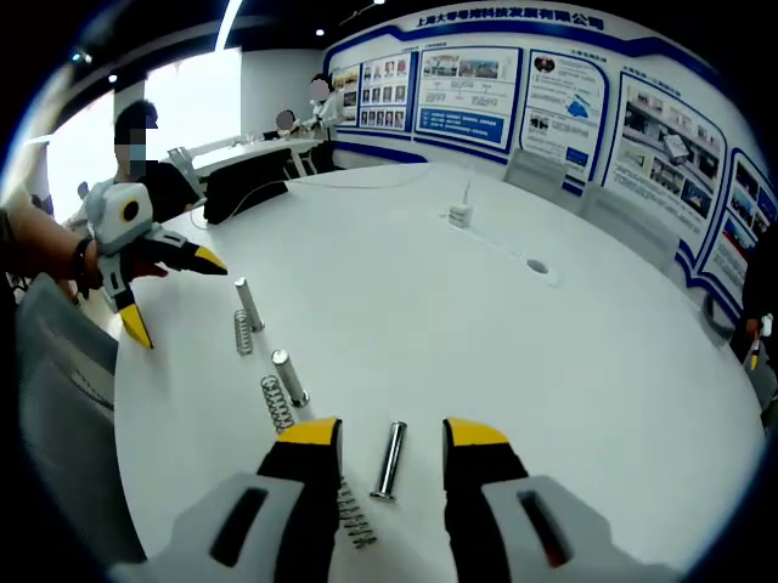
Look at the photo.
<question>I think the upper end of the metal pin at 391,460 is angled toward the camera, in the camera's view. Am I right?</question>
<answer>no</answer>
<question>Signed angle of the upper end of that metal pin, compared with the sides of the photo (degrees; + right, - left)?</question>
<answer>13</answer>
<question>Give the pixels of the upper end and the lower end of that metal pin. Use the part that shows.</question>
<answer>400,421 and 381,499</answer>
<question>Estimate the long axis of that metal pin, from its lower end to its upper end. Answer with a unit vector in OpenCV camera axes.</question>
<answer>[0.21, -0.51, 0.84]</answer>
